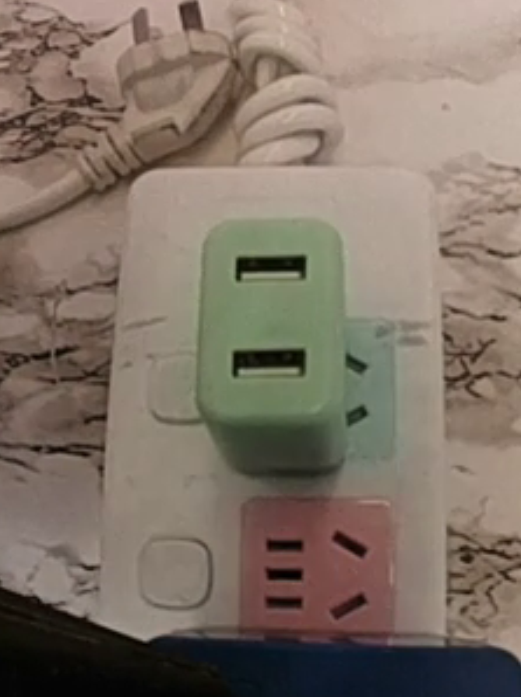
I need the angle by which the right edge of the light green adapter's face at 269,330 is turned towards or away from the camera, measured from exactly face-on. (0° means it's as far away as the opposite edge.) towards the camera by 5°
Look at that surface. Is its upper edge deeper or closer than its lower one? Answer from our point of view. deeper
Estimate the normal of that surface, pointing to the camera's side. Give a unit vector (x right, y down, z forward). x=-0.10, y=-0.33, z=-0.94
